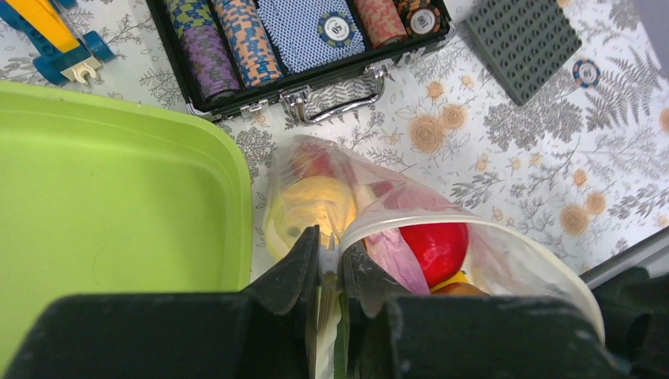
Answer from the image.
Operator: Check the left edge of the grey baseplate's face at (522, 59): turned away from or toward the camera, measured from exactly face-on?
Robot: Toward the camera.
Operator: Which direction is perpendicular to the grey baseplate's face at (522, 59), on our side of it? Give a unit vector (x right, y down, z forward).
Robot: x=0.26, y=0.01, z=-0.97
